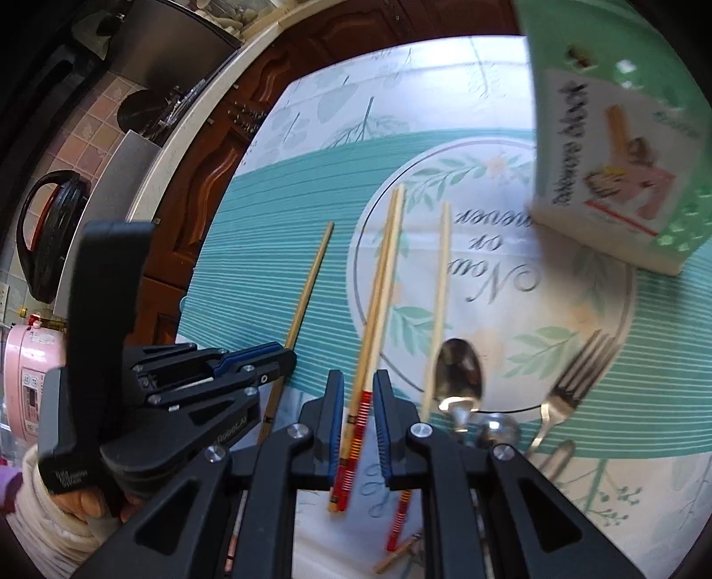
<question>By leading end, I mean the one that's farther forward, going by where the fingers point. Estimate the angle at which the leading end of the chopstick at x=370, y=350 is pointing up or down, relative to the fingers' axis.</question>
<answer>64° up</answer>
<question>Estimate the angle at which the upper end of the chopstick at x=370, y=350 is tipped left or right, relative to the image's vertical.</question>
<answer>11° right</answer>
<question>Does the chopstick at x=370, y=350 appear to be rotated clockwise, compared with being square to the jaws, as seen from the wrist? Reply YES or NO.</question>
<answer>YES</answer>
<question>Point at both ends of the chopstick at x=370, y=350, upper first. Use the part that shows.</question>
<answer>x=399, y=184 and x=336, y=512</answer>
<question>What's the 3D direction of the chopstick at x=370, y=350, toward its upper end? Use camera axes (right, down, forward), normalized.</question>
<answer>[0.19, -0.95, 0.24]</answer>
